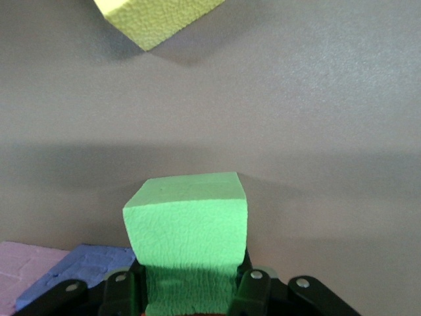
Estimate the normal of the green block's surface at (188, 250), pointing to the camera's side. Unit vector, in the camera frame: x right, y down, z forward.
x=0.01, y=0.22, z=-0.98
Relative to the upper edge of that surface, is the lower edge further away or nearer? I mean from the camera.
Further away
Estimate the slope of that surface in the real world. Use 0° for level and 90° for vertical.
5°
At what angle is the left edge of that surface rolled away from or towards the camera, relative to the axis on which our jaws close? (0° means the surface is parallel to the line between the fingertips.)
1° towards
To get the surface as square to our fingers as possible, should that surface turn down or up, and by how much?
Turn it 6° up
